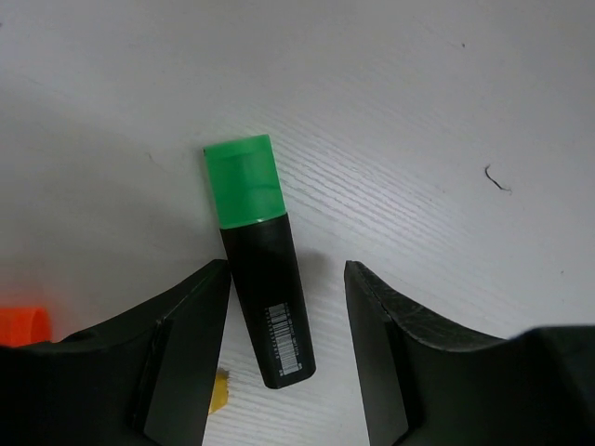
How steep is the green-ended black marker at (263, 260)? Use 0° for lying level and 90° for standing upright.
1°

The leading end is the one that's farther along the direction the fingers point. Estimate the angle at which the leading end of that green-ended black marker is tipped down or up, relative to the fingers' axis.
Up by 50°

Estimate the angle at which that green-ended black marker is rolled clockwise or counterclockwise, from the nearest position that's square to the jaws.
Counterclockwise by 14°

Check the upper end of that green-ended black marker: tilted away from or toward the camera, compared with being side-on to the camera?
Toward

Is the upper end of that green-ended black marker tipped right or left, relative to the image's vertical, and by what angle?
Left by 13°

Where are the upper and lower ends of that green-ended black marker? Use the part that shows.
(235, 140) and (291, 384)

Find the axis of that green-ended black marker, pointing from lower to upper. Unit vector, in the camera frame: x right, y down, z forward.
[-0.20, -0.97, -0.16]

